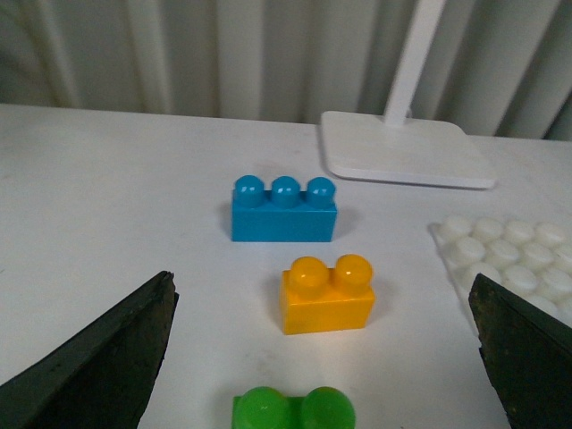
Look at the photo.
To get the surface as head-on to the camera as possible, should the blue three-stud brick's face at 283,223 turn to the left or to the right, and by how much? Turn it 5° to the left.
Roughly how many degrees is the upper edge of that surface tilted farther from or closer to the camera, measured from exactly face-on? 42° closer to the camera.
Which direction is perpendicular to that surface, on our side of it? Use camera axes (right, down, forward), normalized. x=0.07, y=0.65, z=-0.76
